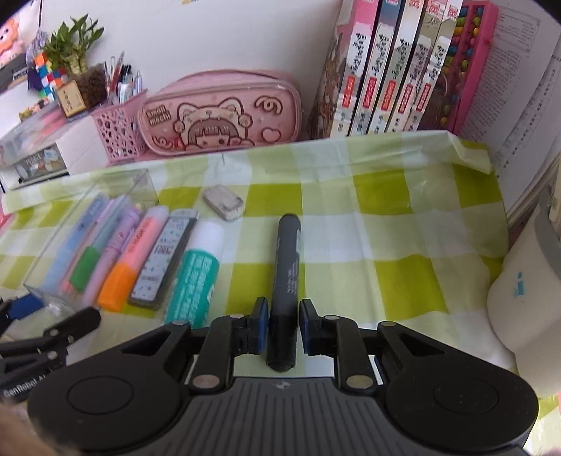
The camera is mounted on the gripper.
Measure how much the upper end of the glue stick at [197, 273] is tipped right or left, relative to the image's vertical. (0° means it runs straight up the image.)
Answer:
Right by 17 degrees
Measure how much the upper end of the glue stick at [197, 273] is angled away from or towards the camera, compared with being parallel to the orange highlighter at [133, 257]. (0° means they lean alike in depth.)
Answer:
Away from the camera by 5 degrees
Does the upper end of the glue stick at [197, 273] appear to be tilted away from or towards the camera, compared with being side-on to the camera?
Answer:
Away from the camera
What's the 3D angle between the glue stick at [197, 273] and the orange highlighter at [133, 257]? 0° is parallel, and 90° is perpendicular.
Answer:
5 degrees
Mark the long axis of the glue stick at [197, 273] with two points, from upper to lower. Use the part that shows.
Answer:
[215, 219] and [182, 329]
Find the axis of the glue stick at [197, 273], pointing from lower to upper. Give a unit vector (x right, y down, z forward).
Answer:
[0.05, -0.67, 0.74]
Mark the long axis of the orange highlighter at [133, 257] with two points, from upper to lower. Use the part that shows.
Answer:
[163, 205] and [107, 311]
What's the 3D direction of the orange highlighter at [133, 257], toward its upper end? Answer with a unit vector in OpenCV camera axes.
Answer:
[0.12, -0.70, 0.70]
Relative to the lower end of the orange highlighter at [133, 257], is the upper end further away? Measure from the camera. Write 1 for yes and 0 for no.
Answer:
1
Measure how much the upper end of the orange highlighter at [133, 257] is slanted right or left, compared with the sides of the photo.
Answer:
Right by 28 degrees
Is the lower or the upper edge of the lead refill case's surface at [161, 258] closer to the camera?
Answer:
The lower edge
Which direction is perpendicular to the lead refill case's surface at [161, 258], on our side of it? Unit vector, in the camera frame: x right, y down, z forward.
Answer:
[-0.02, -0.71, -0.70]
